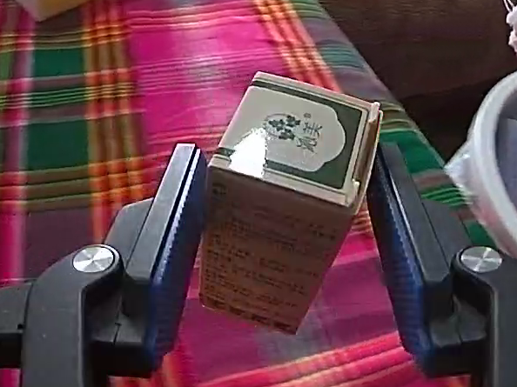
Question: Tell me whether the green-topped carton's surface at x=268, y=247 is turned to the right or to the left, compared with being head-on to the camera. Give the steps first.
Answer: Normal (right, down, forward): [-0.32, 0.74, -0.58]
Result: to the left

